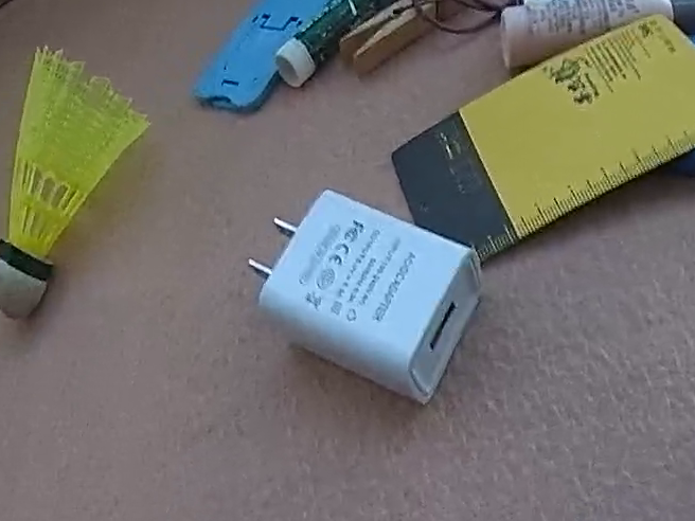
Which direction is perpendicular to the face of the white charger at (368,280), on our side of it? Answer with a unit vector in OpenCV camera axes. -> [-0.31, -0.48, -0.82]
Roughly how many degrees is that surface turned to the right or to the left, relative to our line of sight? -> 19 degrees to the left
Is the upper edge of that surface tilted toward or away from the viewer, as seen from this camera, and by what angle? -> 28 degrees away from the viewer
